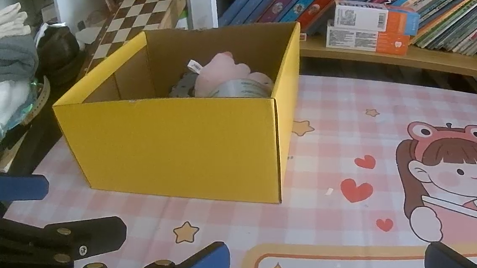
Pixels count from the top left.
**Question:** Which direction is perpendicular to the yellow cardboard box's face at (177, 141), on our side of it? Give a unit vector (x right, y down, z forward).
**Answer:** [-0.22, 0.59, -0.78]

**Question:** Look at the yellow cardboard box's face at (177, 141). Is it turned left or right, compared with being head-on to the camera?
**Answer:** left

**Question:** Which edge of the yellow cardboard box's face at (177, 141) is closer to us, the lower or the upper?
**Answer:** upper

